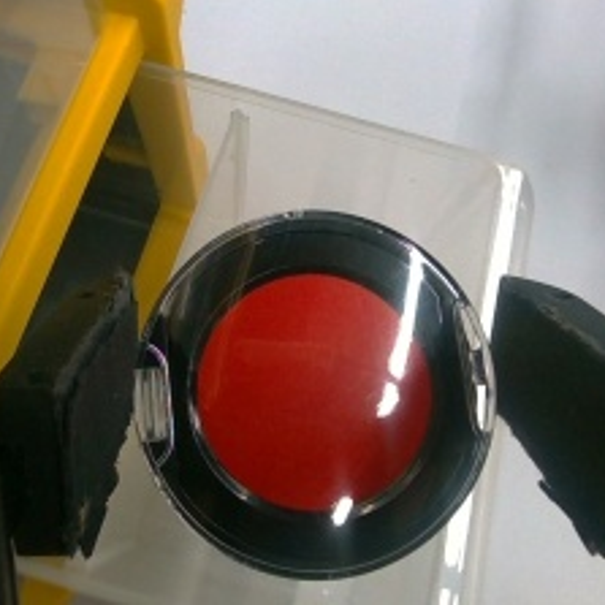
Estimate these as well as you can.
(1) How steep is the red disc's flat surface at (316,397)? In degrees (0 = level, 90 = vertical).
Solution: 9°
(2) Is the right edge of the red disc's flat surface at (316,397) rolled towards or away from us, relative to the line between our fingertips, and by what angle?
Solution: 0°
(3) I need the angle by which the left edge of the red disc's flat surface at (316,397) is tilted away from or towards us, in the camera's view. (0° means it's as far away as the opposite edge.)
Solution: 5° towards us
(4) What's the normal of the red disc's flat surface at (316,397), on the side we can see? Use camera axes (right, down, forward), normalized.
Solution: [0.07, -0.17, -0.98]
